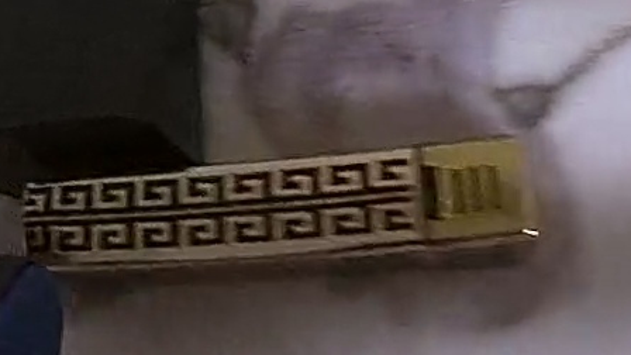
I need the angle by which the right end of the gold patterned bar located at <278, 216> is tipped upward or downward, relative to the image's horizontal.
4 deg up
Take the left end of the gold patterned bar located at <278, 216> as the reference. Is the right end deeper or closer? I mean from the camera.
closer
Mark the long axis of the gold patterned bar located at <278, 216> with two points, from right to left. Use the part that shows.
<533, 191> and <23, 230>
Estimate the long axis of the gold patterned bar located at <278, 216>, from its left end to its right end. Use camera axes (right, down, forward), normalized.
(0.98, -0.09, -0.17)
